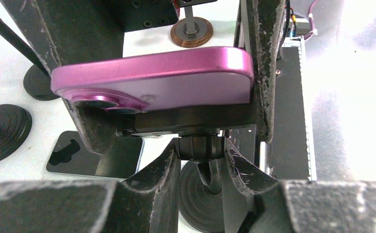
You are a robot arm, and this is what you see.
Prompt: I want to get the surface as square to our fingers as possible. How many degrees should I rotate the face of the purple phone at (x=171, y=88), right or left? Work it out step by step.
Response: Normal (right, down, forward): x=0.05, y=0.98, z=-0.20
Fingers: x=0.05, y=-0.77, z=0.63
Result: turn it 4 deg left

